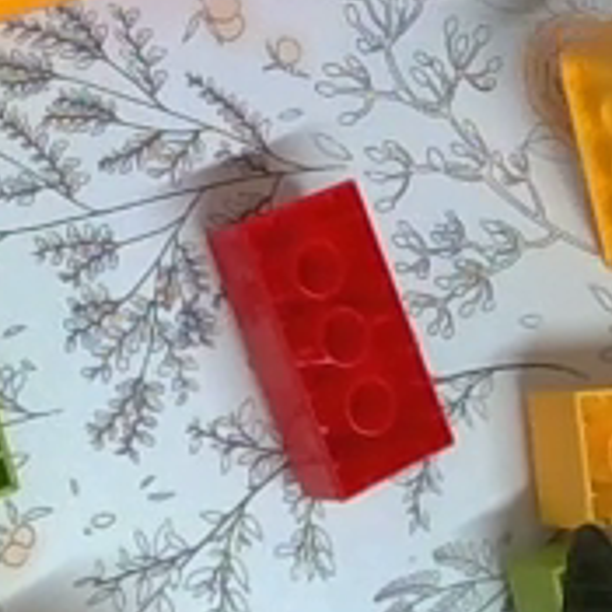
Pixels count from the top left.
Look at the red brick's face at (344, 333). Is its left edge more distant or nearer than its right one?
Nearer

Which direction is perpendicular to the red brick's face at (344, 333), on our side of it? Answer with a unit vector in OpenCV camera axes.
[0.30, -0.01, -0.95]

